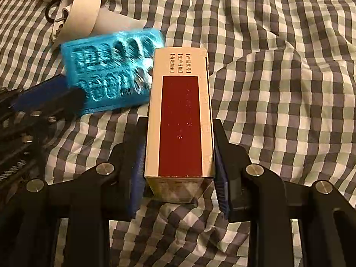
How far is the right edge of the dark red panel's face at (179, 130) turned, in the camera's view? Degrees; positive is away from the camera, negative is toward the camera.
-2
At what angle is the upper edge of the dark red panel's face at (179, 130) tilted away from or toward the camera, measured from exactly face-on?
24 deg away
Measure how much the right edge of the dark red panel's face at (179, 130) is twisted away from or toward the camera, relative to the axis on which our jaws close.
2 deg toward
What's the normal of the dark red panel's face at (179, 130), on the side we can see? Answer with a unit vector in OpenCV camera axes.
(-0.04, -0.40, -0.92)
